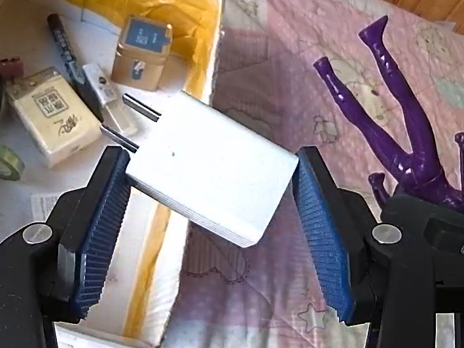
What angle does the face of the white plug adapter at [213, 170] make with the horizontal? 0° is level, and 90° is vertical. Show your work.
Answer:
Normal (right, down, forward): x=0.16, y=-0.17, z=-0.97
Up: x=0.37, y=-0.44, z=-0.82
Result: 21 degrees.
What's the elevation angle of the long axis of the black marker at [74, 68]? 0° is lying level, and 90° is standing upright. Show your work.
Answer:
Ends: upper [50, 13]; lower [100, 122]
Axis, lower to upper (right, down, forward): x=-0.54, y=-0.82, z=0.19
Up: x=0.37, y=-0.44, z=-0.82
Result: 0 degrees.
